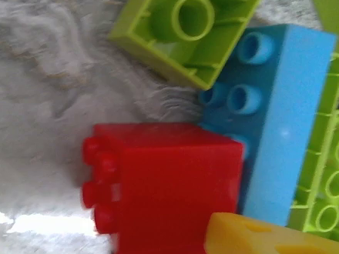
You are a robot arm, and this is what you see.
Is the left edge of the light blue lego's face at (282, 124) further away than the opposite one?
no
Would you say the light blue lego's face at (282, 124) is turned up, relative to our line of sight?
no
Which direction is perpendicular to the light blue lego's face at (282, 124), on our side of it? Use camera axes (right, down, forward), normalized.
x=0.46, y=0.20, z=-0.87
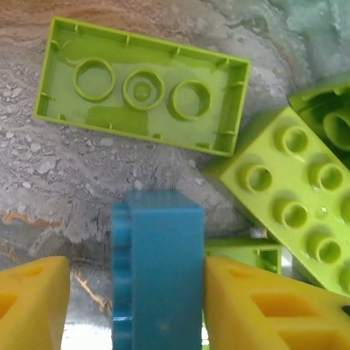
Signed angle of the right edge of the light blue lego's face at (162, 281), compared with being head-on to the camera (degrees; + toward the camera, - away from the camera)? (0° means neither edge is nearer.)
-8
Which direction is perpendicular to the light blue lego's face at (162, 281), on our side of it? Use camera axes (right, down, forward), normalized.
x=0.17, y=0.09, z=-0.98
